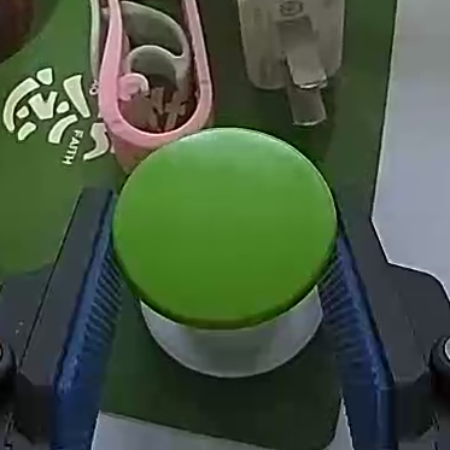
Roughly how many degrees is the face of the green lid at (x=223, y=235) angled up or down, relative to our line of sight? up by 23 degrees
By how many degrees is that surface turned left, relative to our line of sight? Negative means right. 5
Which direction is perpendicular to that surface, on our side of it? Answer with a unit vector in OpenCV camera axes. (-0.07, -0.41, -0.91)
